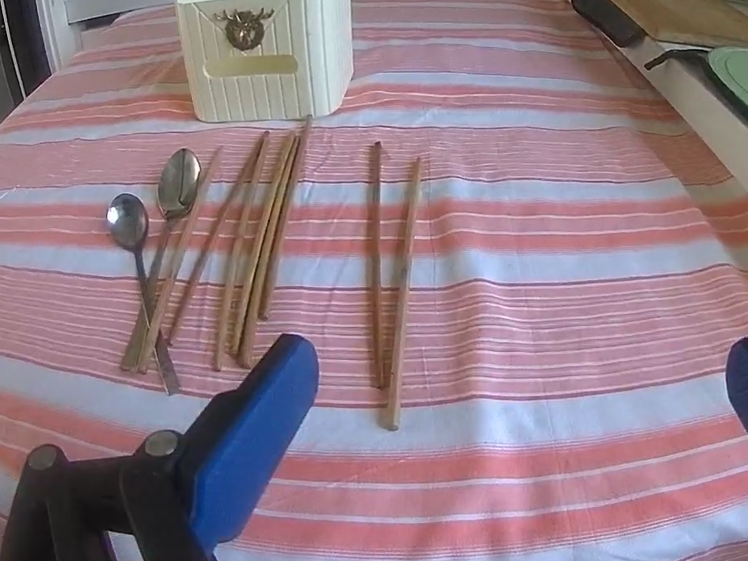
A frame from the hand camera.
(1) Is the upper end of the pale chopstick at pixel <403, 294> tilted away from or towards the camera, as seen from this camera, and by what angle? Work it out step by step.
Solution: Ends: upper <418, 158>; lower <393, 430>
Axis, lower to upper (right, down, forward): [0.12, -0.73, 0.67]
Result: 45 deg away from the camera
